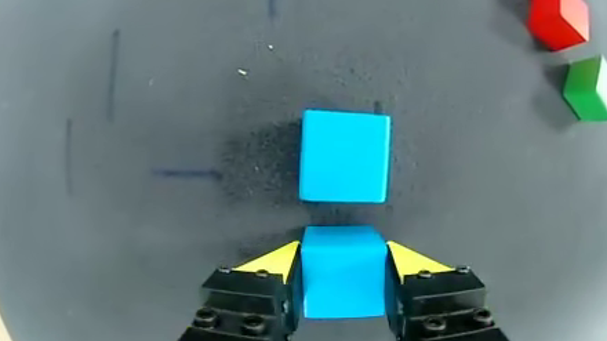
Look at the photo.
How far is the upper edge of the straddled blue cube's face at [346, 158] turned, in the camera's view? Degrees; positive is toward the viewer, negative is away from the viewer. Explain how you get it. Normal (right, down, forward): (0.01, 0.08, -1.00)
Result: 2
